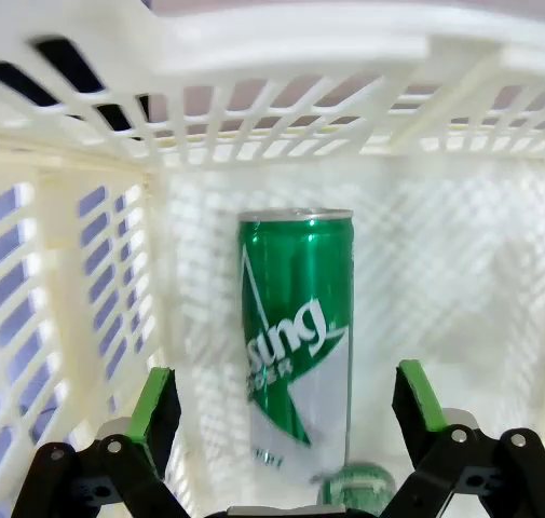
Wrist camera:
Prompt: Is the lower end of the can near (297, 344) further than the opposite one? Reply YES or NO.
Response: YES

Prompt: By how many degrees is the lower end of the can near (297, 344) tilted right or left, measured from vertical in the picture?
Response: Right by 2 deg.

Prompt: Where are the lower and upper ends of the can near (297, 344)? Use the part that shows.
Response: (302, 481) and (290, 208)

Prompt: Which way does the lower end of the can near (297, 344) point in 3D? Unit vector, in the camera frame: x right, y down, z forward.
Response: (0.05, 0.98, 0.18)

